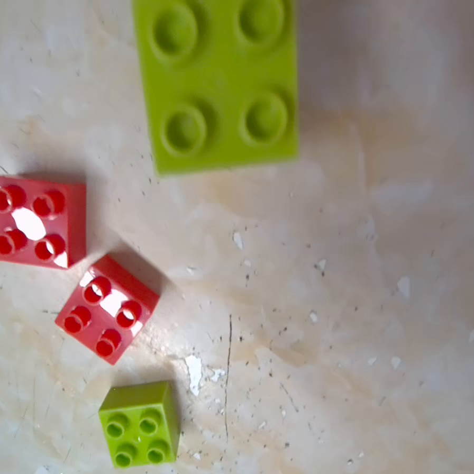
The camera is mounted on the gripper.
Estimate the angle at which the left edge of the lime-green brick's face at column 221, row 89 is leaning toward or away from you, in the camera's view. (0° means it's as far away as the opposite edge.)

Toward by 3 deg

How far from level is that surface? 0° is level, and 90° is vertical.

4 deg

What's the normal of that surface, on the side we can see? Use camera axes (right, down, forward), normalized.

x=0.09, y=0.18, z=-0.98

